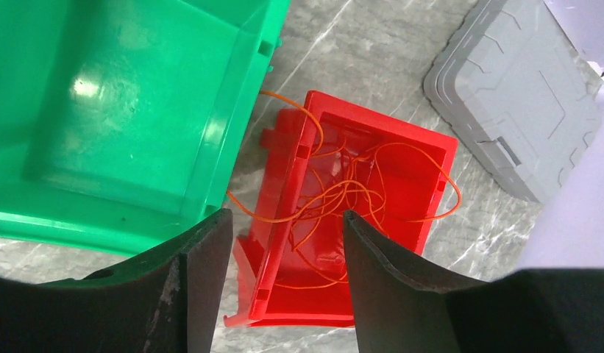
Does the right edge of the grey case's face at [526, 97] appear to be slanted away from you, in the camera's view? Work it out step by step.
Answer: Normal (right, down, forward): x=0.37, y=0.22, z=-0.90
Result: yep
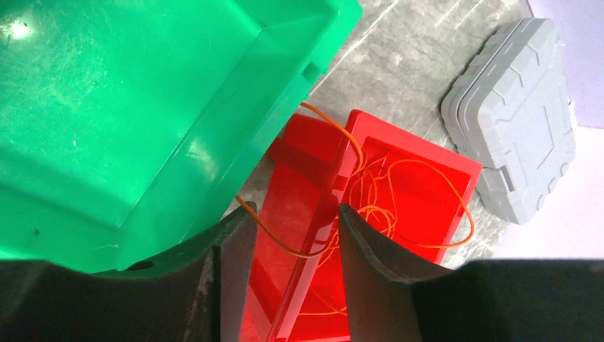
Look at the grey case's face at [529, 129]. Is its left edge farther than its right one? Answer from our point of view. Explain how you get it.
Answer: Normal (right, down, forward): x=0.47, y=0.30, z=-0.83
Result: nope
